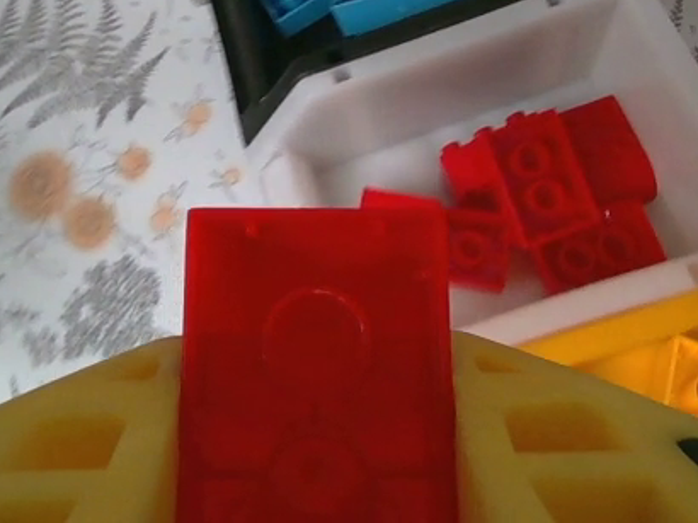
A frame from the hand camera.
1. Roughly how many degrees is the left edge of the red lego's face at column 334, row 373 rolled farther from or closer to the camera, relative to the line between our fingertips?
3° farther
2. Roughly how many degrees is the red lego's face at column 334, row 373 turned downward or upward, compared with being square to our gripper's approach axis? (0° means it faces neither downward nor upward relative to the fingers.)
40° up
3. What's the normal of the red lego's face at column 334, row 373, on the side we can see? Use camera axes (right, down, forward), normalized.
x=0.01, y=-0.04, z=-1.00
